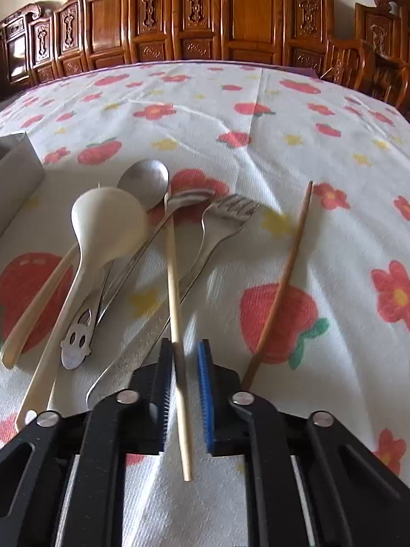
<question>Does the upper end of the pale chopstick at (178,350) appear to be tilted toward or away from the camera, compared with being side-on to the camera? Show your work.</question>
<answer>Ends: upper (169,217); lower (188,481)
Axis, lower to upper (right, down, forward): x=-0.12, y=-0.85, z=0.52
Result: Away</answer>
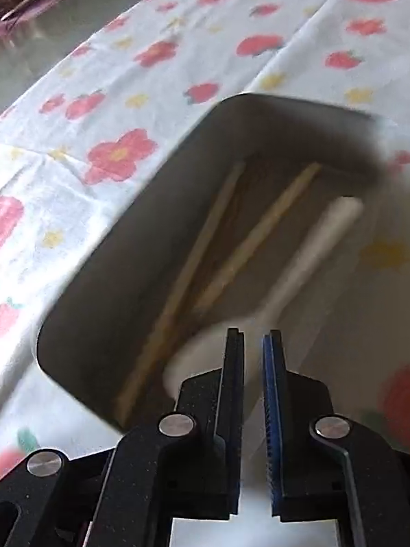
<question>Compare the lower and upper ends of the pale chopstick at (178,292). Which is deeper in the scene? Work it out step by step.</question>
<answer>Ends: lower (118,424); upper (242,161)
Axis, upper to lower (right, down, forward): x=-0.38, y=0.83, z=-0.40
Result: Upper</answer>
